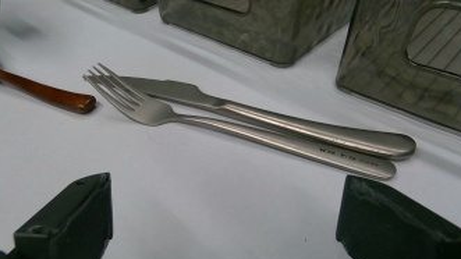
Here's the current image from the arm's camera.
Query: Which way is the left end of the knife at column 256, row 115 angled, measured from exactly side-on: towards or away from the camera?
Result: Away from the camera.
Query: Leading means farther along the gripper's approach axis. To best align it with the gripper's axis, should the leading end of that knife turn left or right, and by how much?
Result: Turn it 60° right.
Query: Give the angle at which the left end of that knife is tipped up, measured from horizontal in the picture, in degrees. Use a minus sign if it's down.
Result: 15
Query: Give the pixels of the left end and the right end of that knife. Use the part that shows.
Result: column 120, row 78 and column 411, row 157
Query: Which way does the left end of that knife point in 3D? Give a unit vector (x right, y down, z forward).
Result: (-0.90, -0.28, 0.34)
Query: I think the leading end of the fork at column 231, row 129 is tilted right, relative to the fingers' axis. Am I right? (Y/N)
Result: N
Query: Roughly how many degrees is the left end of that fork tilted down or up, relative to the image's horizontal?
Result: 14° up.
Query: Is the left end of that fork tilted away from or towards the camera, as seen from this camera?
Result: Away from the camera.
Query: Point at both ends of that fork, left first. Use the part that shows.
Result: column 80, row 91 and column 395, row 171
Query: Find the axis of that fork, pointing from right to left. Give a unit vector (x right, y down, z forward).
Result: (-0.92, -0.24, 0.30)
